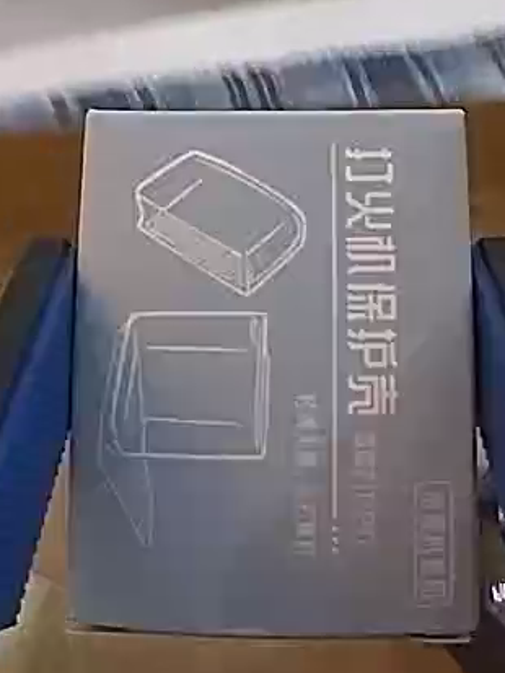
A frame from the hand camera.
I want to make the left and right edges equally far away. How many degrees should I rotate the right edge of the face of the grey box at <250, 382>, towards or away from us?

Turn it 4 degrees away from us

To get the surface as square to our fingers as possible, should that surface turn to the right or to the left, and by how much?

Turn it 4 degrees right

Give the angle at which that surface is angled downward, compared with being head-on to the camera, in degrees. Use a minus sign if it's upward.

-5

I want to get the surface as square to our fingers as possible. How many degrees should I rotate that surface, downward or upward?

Turn it 42 degrees down

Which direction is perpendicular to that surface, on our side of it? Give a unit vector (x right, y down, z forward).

(-0.06, -0.13, -0.99)

